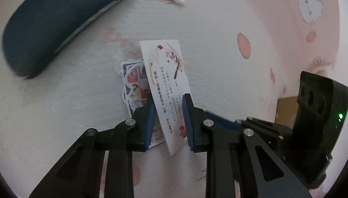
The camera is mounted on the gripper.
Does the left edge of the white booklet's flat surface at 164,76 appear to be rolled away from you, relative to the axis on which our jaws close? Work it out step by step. Normal (right, down, forward): [0.72, -0.03, -0.69]
Line between the fingertips: [1.00, 0.00, 0.03]
Result: no
